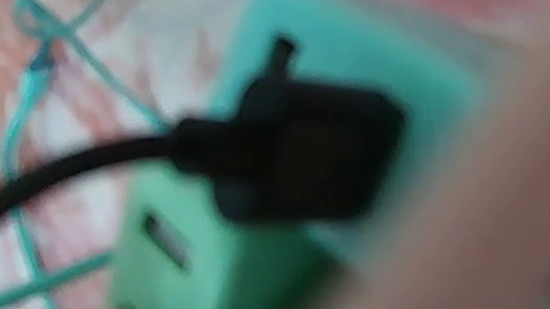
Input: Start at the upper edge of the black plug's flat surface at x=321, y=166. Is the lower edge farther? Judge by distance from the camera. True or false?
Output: true
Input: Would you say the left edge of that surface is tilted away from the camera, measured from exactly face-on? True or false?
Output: false
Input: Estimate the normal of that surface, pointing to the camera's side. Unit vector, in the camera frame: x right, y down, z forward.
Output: (0.36, 0.41, -0.84)
